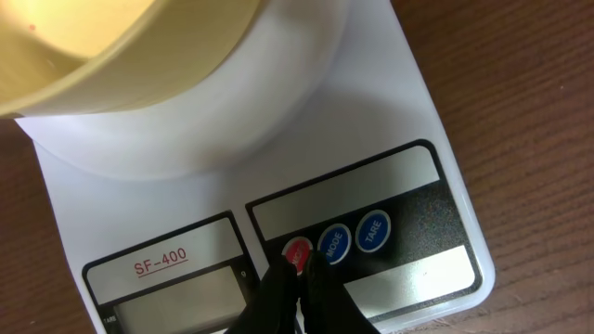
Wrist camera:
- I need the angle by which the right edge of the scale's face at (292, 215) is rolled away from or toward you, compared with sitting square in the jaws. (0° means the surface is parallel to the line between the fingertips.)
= Toward by 7 degrees.
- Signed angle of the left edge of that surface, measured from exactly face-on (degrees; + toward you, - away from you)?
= -8
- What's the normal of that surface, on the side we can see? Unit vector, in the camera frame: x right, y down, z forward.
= [-0.13, 0.05, -0.99]
